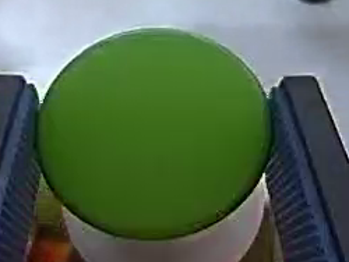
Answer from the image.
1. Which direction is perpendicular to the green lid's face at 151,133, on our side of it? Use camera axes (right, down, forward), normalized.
[-0.05, -0.39, -0.92]
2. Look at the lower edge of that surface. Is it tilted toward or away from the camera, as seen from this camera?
Toward.
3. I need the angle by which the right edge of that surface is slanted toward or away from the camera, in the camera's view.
Toward by 5°.
